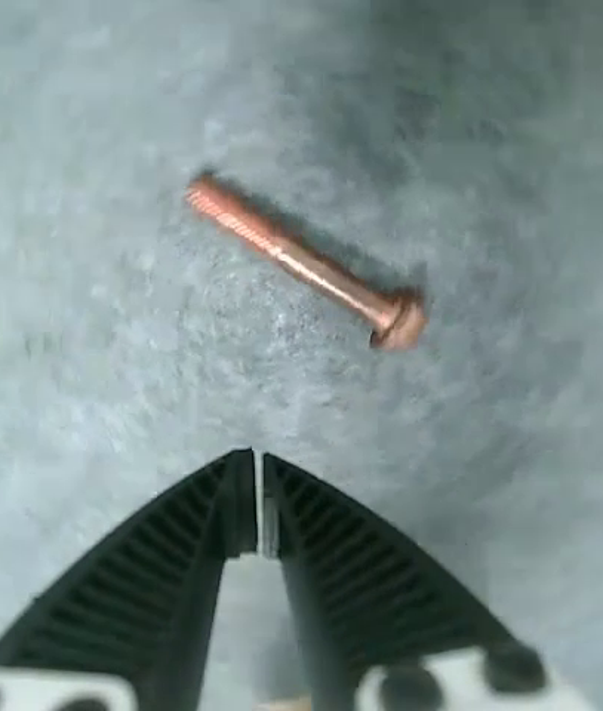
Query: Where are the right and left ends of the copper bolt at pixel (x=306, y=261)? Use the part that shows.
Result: (x=420, y=335) and (x=189, y=184)
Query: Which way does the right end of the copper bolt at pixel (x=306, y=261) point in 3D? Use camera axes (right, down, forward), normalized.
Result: [0.83, 0.51, 0.22]
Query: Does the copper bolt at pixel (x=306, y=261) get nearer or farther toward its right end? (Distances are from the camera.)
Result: farther
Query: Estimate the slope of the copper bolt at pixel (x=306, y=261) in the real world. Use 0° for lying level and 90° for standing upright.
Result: 1 degree
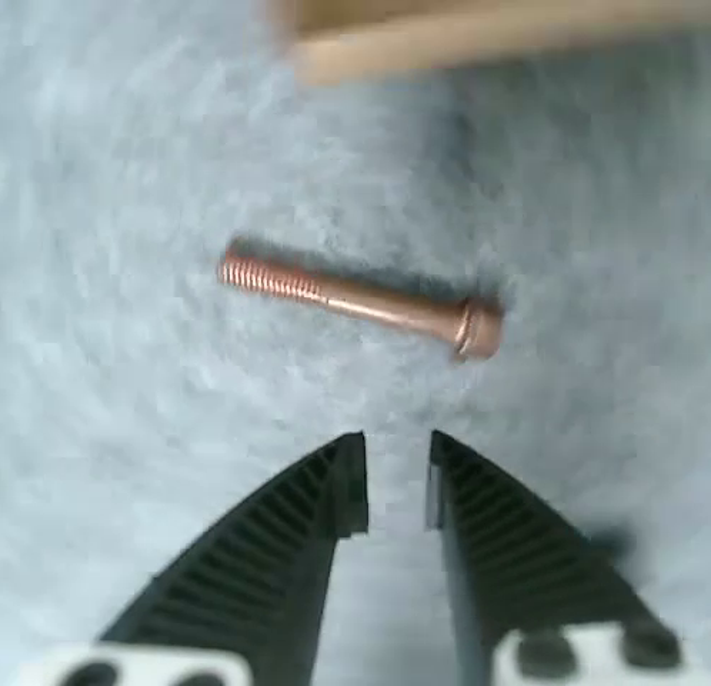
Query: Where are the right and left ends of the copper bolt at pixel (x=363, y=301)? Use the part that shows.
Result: (x=501, y=336) and (x=219, y=265)
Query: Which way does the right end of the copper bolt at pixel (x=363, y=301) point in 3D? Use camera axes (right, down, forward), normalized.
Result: [0.97, 0.24, 0.04]
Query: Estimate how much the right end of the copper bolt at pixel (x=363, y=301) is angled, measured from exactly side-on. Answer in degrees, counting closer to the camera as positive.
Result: -2
